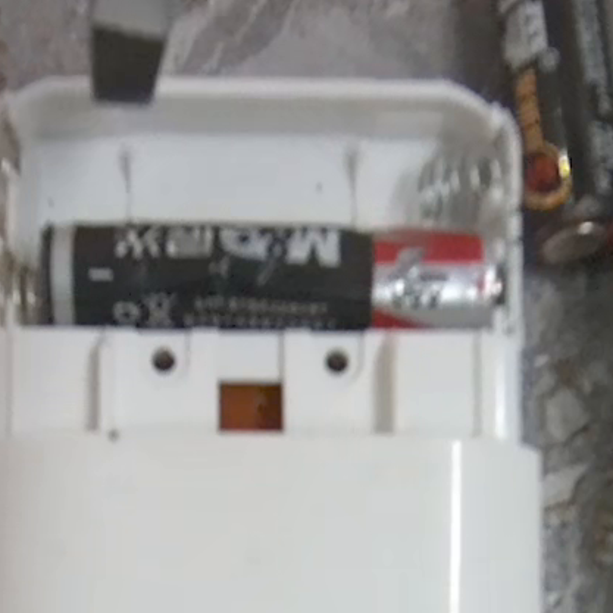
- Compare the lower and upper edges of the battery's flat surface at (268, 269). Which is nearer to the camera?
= lower
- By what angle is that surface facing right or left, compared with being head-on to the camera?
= right by 3°
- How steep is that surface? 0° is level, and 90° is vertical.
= 3°
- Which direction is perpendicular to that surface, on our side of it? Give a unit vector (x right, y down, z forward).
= [0.09, -0.43, -0.90]
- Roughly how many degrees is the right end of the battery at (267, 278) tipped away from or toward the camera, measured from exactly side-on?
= away by 3°
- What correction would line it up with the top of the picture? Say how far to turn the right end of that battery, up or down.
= 0°
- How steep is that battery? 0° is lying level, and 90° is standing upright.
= 2°
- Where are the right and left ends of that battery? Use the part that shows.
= (507, 279) and (29, 278)
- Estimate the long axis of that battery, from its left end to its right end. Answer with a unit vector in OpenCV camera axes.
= [1.00, 0.01, 0.09]
